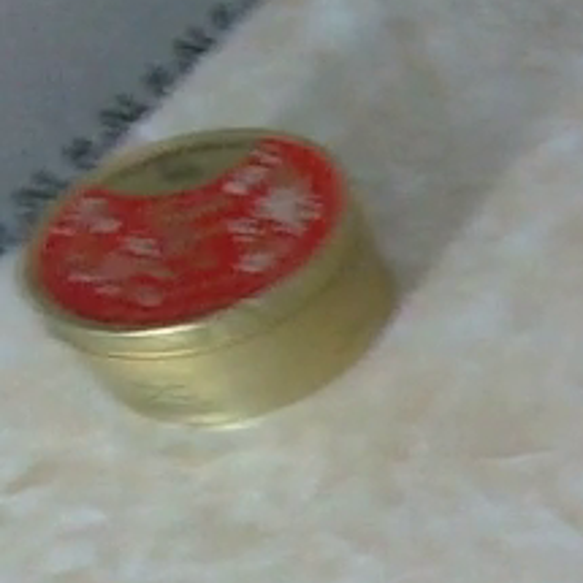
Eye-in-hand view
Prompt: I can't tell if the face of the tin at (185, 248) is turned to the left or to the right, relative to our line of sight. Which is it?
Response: Left.

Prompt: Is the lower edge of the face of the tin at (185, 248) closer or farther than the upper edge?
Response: Closer.

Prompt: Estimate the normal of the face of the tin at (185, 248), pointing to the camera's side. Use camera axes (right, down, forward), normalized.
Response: [-0.34, -0.73, -0.60]

